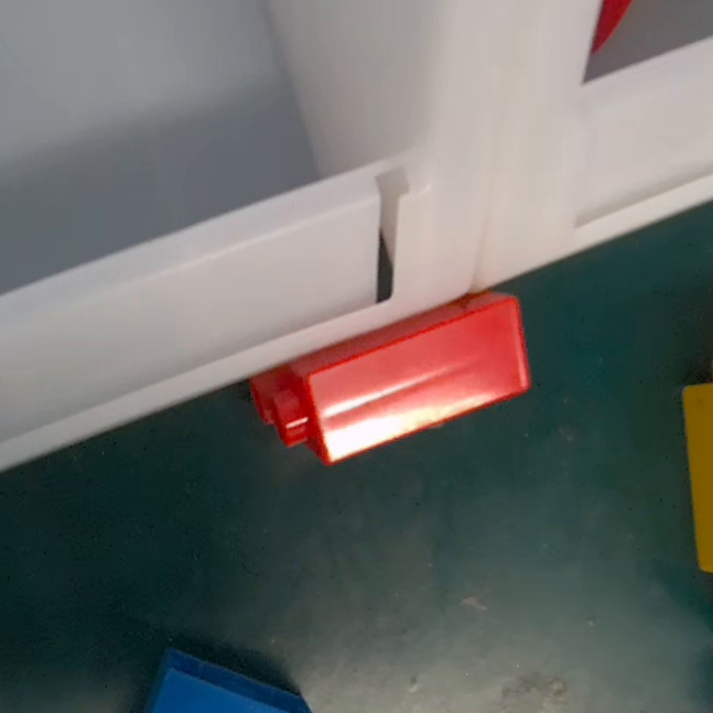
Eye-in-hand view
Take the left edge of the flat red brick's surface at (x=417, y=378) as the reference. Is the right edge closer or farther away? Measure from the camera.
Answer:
Farther away
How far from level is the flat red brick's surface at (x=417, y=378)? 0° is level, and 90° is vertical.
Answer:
15°
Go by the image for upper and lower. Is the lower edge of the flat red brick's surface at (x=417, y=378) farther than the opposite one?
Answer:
Yes
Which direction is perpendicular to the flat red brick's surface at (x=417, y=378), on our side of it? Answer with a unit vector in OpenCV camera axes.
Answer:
x=0.31, y=0.20, z=-0.93
